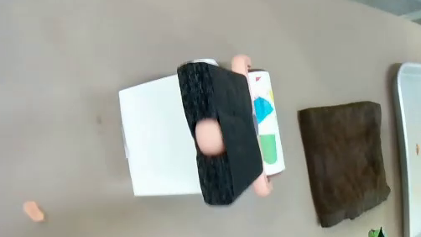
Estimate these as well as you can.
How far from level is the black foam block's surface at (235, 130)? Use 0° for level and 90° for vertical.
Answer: 45°
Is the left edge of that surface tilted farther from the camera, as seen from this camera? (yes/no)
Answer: no
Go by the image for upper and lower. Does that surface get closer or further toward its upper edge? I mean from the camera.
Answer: further
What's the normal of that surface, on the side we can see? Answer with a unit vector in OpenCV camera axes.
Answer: [0.91, -0.20, -0.36]
